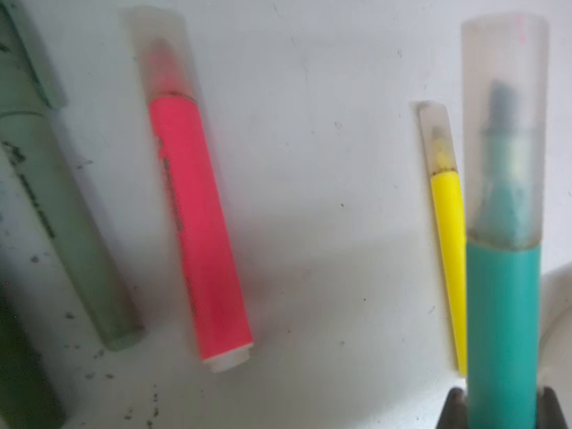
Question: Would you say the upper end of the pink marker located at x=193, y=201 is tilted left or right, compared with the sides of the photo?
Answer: Left.

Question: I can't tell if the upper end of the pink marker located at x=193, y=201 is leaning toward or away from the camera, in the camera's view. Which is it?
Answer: Away.

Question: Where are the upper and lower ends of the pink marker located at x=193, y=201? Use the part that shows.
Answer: x=150, y=13 and x=231, y=367

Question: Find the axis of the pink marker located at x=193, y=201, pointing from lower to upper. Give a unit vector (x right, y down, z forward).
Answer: x=-0.22, y=-0.94, z=0.26

